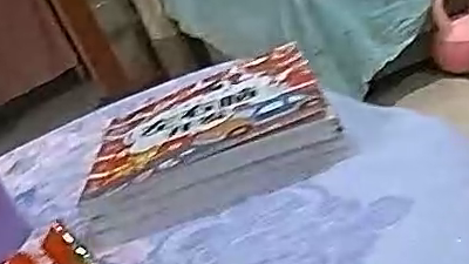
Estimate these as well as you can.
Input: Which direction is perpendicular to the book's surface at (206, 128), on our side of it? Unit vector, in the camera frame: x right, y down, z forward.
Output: [-0.37, -0.88, -0.31]
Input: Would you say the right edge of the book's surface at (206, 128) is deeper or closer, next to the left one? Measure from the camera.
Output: closer
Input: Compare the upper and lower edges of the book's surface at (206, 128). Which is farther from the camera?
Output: upper
